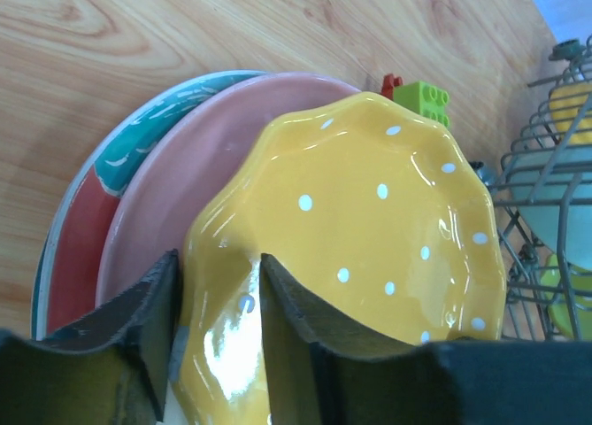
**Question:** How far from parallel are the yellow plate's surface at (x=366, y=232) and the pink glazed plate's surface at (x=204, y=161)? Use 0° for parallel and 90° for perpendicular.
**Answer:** 5°

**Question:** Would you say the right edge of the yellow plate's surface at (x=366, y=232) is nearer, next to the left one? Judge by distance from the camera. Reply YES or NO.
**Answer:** NO

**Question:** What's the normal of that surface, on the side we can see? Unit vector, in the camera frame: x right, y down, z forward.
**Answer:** [0.62, -0.02, -0.79]

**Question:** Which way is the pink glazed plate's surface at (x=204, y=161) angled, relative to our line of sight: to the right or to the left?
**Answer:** right

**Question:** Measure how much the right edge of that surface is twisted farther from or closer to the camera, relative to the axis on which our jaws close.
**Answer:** farther by 30°

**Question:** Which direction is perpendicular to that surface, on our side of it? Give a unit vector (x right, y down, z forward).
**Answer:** [0.66, 0.06, -0.75]

